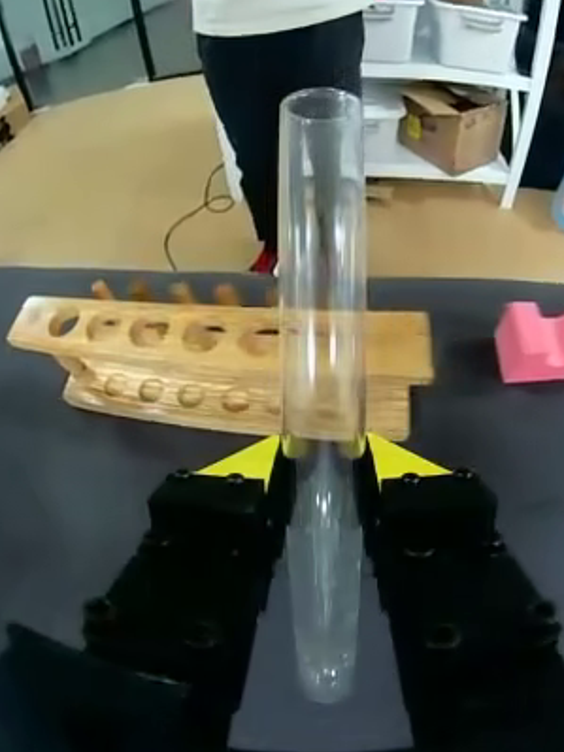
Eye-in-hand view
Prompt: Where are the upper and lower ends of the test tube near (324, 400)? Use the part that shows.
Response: (328, 89) and (325, 702)

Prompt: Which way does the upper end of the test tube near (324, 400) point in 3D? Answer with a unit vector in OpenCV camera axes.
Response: [0.02, -1.00, -0.02]

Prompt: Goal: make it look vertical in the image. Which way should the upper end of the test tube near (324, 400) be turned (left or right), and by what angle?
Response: 0 degrees

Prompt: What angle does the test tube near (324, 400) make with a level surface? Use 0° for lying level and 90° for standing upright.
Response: 29 degrees

